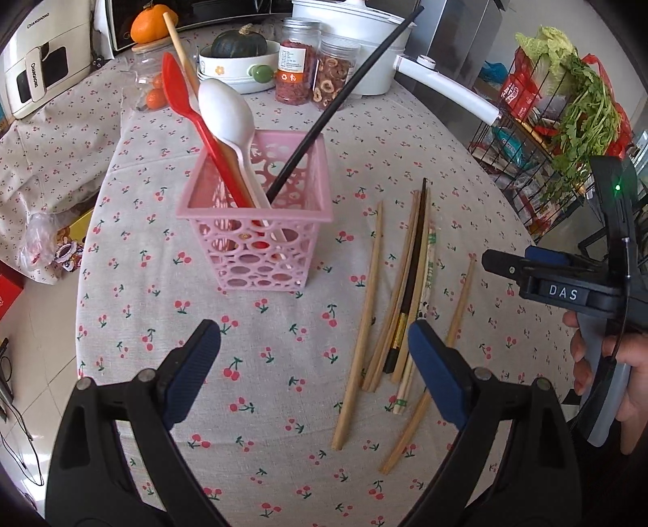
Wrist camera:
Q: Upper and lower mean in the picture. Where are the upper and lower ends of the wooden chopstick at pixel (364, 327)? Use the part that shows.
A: (382, 201) and (335, 450)
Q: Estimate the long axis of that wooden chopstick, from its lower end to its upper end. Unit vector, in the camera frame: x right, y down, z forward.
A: (0.22, -0.84, 0.50)
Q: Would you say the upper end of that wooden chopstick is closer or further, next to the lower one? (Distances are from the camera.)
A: Further
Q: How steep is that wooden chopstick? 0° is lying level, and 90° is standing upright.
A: 0 degrees
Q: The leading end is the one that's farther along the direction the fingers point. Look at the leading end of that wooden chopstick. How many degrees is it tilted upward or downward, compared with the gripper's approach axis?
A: 43 degrees up
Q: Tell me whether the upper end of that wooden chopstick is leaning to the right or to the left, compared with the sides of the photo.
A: Right
